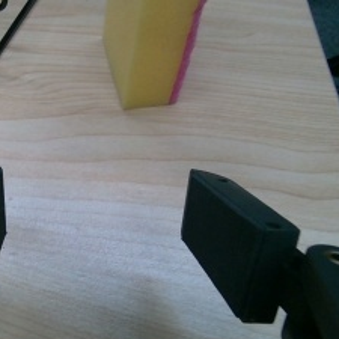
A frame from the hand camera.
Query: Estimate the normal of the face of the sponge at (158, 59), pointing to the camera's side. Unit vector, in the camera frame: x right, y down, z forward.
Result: x=0.25, y=0.81, z=-0.53
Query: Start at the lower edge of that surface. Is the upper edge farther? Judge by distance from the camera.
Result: No.
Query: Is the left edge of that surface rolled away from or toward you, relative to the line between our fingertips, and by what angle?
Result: Toward me by 5 deg.
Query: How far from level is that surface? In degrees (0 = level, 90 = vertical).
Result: 90 deg.
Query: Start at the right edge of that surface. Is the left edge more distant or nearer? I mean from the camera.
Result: Nearer.
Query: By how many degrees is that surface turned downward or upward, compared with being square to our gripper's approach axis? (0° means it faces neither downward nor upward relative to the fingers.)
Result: Downward by 38 deg.
